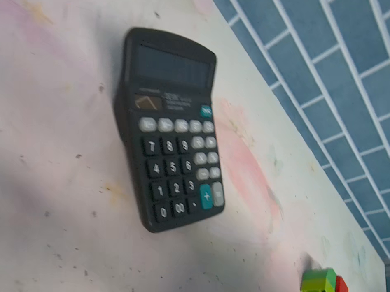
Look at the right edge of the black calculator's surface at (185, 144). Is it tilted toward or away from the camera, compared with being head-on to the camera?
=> away from the camera
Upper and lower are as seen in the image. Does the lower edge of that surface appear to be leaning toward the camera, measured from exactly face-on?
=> yes
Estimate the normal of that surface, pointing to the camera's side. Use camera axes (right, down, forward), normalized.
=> x=0.79, y=-0.22, z=-0.57
